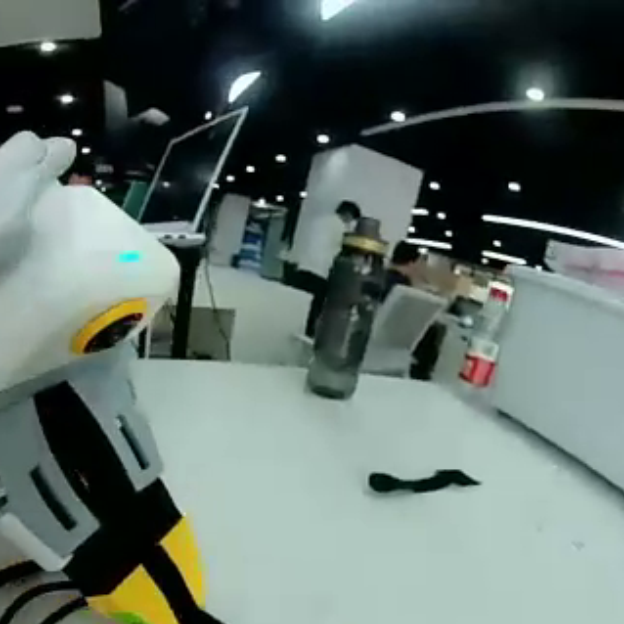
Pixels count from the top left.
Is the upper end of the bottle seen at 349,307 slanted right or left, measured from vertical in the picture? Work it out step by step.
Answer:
Ends: upper 370,218; lower 328,397
Result: right
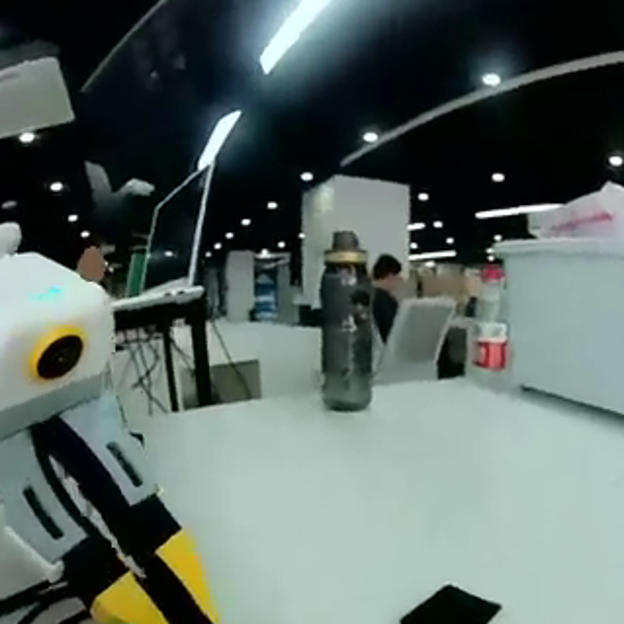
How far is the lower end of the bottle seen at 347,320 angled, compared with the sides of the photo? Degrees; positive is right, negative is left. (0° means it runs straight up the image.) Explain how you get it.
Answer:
Ends: lower 349,410; upper 346,231
Result: 1
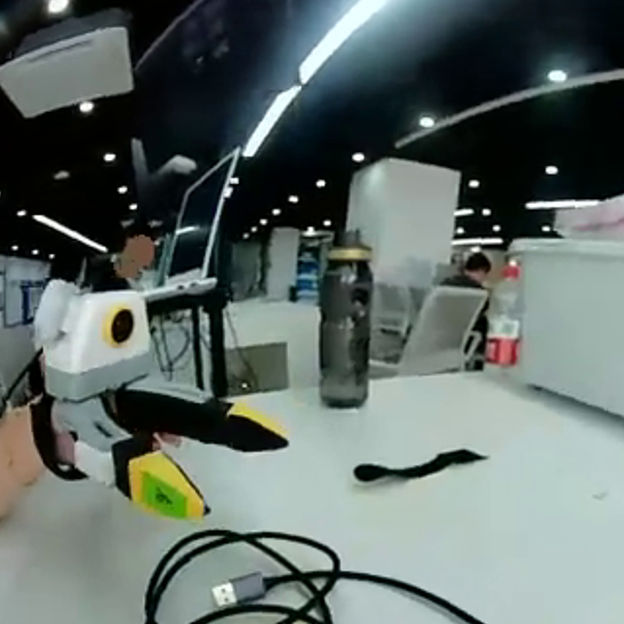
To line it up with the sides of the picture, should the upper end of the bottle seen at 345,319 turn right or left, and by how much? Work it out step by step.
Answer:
Ends: upper 350,231; lower 344,407
Result: turn it 2 degrees left
